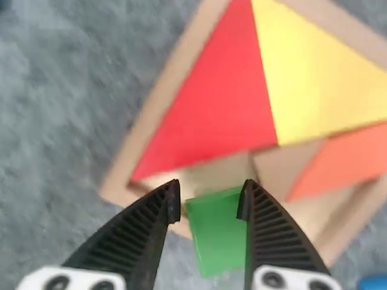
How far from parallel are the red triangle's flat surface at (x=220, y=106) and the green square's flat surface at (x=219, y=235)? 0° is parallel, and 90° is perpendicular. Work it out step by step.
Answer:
Normal (right, down, forward): [-0.01, 0.26, -0.97]
Other normal: [0.06, 0.25, -0.97]
Result: 4°
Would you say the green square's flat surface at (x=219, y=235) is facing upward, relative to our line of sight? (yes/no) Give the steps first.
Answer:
Normal (right, down, forward): [0.06, 0.25, -0.97]
Result: no
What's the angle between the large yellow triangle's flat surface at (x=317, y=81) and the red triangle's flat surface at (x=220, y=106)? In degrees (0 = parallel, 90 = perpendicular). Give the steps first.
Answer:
Normal (right, down, forward): [0.03, 0.22, -0.97]
Other normal: [-0.01, 0.26, -0.97]
Result: 3°
